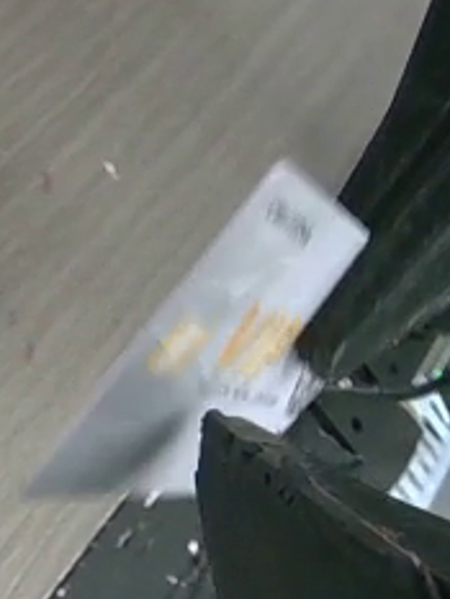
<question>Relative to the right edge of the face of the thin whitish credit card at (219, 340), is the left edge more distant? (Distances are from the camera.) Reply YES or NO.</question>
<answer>NO</answer>
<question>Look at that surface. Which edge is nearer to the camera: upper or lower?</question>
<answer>The upper edge</answer>
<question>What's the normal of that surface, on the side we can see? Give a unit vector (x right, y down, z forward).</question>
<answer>(0.62, 0.60, -0.51)</answer>
